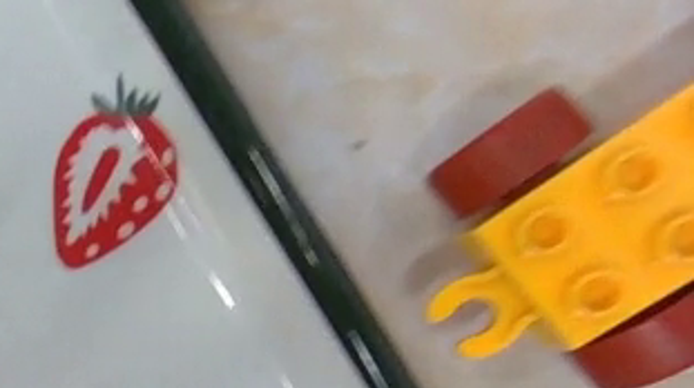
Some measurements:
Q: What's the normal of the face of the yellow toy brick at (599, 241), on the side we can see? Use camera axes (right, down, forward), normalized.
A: [0.11, 0.06, -0.99]
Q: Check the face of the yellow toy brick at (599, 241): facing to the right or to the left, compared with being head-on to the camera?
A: to the right
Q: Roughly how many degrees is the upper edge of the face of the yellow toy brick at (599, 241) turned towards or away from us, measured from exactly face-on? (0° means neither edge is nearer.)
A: towards us by 7 deg
